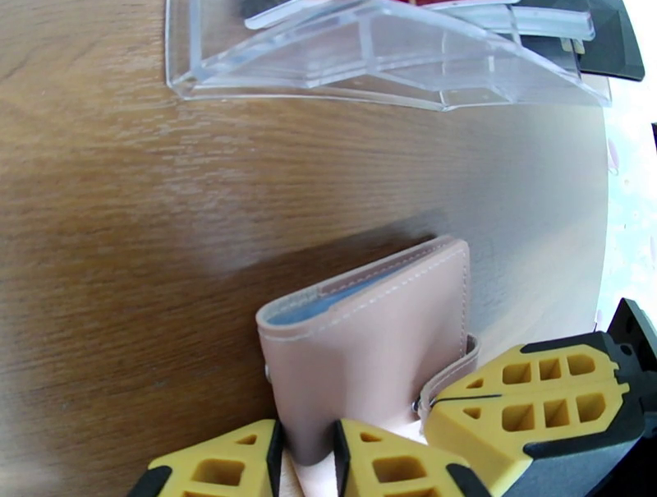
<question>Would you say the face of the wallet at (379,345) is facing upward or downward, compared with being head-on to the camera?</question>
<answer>down</answer>
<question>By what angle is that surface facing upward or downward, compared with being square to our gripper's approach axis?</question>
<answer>up by 16 deg</answer>
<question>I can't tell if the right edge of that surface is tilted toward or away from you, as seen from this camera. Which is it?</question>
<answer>away</answer>
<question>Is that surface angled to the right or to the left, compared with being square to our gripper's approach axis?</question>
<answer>right</answer>
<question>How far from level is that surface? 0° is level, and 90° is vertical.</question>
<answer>1 deg</answer>
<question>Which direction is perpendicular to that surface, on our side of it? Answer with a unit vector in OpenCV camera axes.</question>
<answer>(0.58, 0.16, -0.80)</answer>
